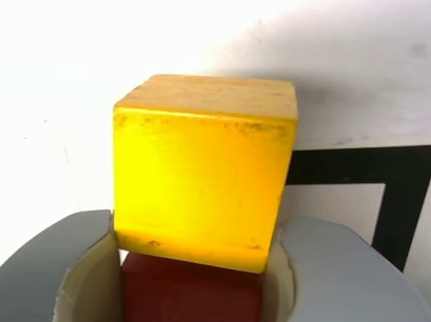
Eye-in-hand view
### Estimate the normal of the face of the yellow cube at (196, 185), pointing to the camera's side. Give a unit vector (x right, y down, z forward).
x=-0.12, y=0.23, z=-0.97

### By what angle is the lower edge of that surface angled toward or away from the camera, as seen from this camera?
Away from the camera by 17°.

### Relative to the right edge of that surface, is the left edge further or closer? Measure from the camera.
Further.

